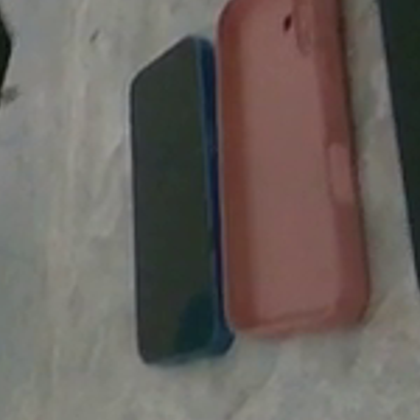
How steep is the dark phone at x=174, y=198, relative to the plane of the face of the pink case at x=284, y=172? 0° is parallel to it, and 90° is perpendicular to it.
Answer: 1 deg
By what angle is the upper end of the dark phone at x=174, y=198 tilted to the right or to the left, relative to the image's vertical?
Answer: 2 deg left
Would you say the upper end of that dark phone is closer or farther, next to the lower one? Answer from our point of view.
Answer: farther
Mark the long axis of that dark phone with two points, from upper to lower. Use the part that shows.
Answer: x=169, y=37 and x=180, y=367
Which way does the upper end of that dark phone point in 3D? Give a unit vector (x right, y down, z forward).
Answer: [0.01, -0.96, 0.28]
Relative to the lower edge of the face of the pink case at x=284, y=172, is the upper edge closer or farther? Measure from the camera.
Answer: farther
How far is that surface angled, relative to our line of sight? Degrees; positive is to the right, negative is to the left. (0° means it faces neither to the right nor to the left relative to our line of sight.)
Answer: -60
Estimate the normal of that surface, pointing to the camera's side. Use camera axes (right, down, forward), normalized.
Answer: [-0.88, -0.16, -0.45]
